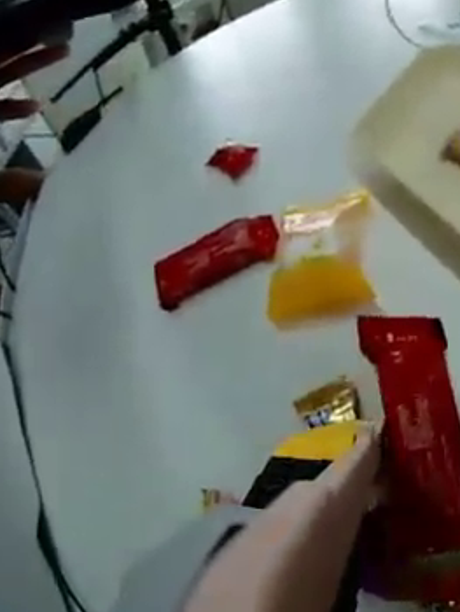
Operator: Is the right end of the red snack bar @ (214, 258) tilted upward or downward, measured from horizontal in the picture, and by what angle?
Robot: 27° up
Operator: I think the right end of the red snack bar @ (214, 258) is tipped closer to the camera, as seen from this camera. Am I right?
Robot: yes
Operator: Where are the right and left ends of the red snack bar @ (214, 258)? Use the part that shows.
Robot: (276, 228) and (153, 290)
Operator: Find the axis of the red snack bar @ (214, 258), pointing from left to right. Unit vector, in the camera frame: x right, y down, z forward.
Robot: x=0.85, y=-0.40, z=-0.35
